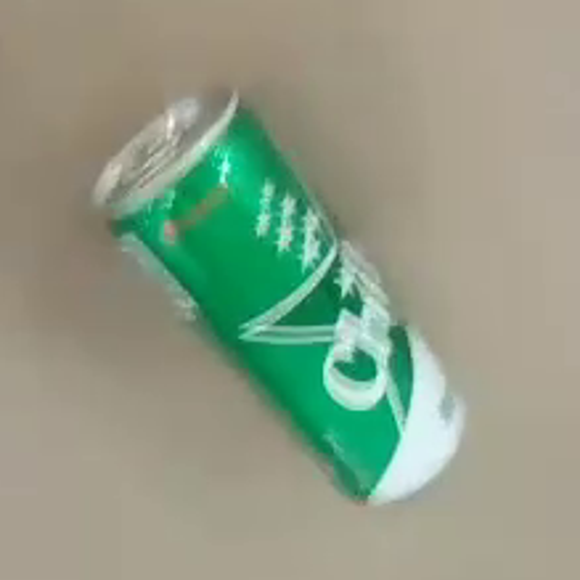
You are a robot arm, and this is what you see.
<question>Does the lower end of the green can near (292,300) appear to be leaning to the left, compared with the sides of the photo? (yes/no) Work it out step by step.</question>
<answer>Ends: lower (427,483); upper (148,124)
Result: No.</answer>
